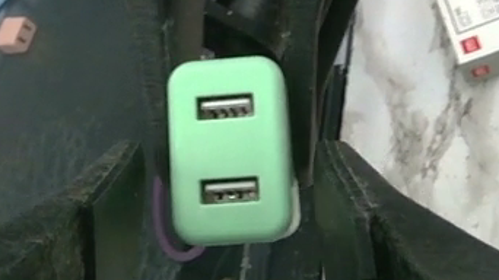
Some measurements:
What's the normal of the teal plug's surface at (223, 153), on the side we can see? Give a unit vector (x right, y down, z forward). x=-0.07, y=-0.12, z=-0.99
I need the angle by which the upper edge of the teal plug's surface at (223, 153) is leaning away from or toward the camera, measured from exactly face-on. Away by 6 degrees.
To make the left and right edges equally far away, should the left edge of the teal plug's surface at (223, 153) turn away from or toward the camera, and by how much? Turn it toward the camera by 6 degrees.
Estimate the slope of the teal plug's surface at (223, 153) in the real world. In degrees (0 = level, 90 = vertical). 31 degrees.
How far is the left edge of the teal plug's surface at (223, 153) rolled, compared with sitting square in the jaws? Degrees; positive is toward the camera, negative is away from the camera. -3
